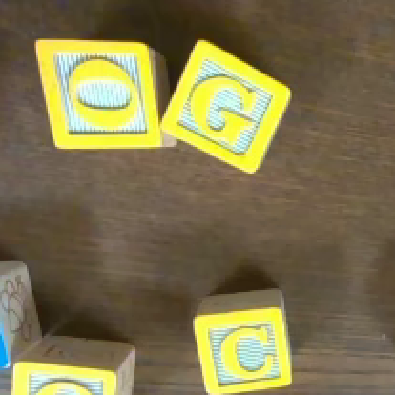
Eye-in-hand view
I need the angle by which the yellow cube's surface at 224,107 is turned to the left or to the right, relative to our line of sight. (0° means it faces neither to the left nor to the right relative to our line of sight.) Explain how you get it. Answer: Normal (right, down, forward): x=-0.14, y=0.09, z=-0.99
Result: 6 deg to the left
